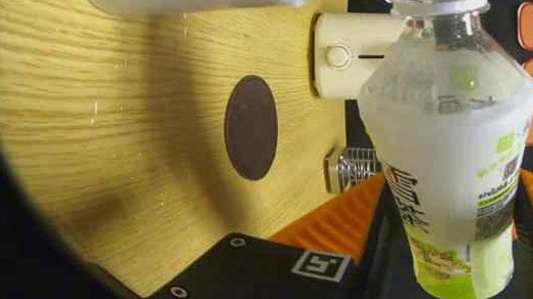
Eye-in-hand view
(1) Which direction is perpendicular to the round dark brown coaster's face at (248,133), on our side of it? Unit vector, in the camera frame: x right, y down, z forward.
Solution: x=0.90, y=0.06, z=-0.43
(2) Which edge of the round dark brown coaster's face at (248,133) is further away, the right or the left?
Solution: right
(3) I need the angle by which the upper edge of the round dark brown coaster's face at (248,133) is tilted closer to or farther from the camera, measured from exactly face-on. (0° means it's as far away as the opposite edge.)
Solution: 7° closer
